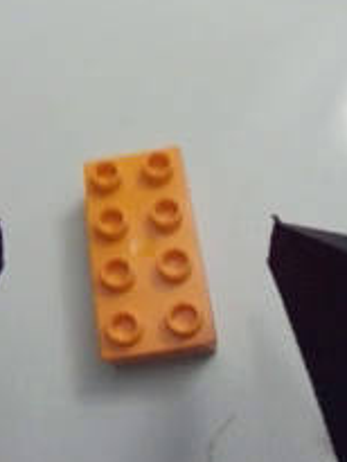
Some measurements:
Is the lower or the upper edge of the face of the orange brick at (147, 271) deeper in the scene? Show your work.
Normal (right, down, forward): (-0.01, -0.40, -0.92)
Result: upper
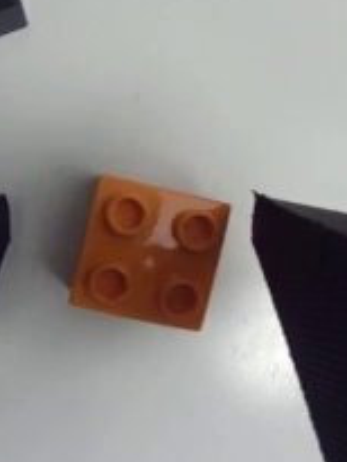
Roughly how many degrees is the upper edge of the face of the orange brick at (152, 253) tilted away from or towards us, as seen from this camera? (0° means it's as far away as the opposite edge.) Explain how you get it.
Normal (right, down, forward): (0.15, 0.05, -0.99)
Result: towards by 6°
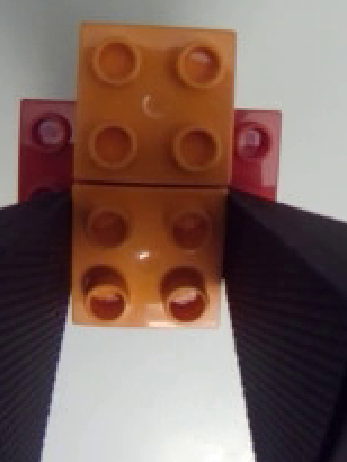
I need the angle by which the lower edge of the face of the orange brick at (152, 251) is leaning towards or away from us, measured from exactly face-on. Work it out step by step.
Normal (right, down, forward): (0.03, 0.27, -0.96)
Result: away by 18°
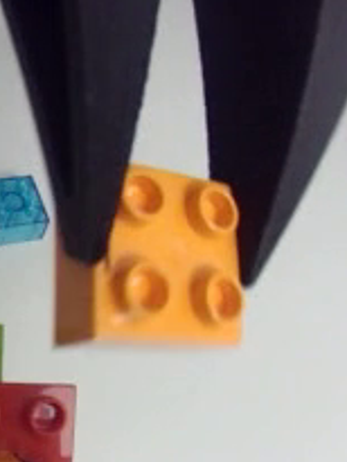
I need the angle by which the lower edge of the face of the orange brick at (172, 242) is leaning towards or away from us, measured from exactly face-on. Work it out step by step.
Normal (right, down, forward): (0.52, -0.31, -0.80)
Result: towards by 20°
